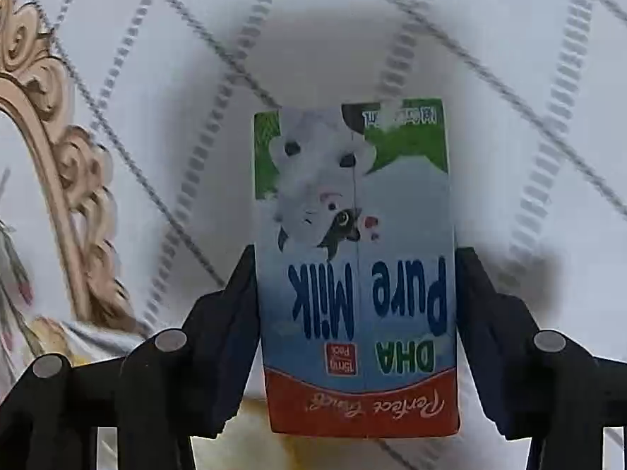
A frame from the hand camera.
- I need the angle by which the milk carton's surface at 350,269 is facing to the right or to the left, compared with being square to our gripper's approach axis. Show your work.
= Normal (right, down, forward): (-0.24, 0.02, -0.97)
Fingers: (0.09, -0.45, 0.89)
Result: Left by 9 degrees.
